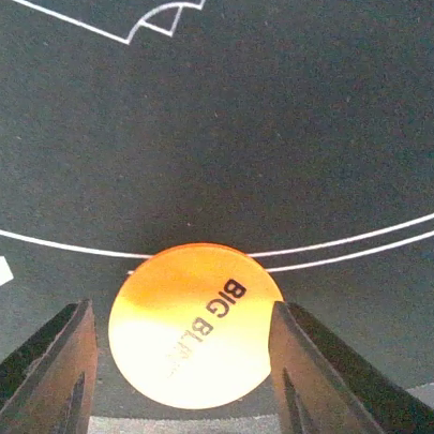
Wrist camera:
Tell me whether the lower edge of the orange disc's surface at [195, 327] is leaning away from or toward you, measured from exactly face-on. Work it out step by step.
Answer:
Normal (right, down, forward): [0.12, 0.26, -0.96]
Result: Away from me
